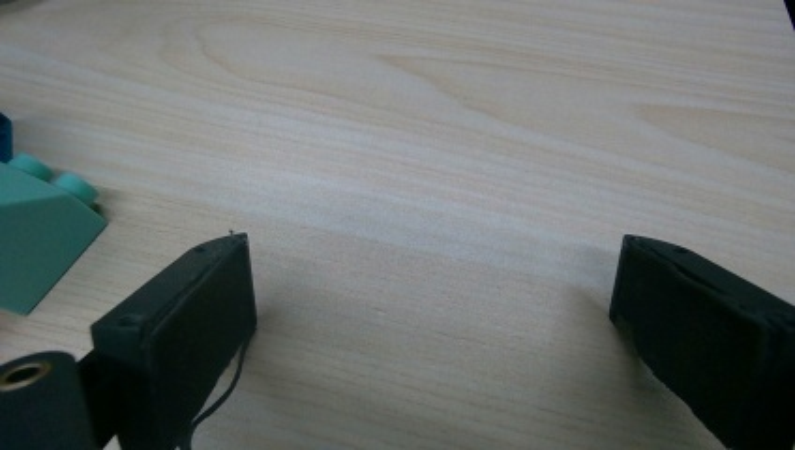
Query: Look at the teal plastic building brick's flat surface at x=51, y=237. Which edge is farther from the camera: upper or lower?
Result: Lower.
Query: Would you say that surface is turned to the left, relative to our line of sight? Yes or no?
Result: No.
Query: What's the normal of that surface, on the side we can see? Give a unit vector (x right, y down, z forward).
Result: [0.91, 0.32, -0.27]
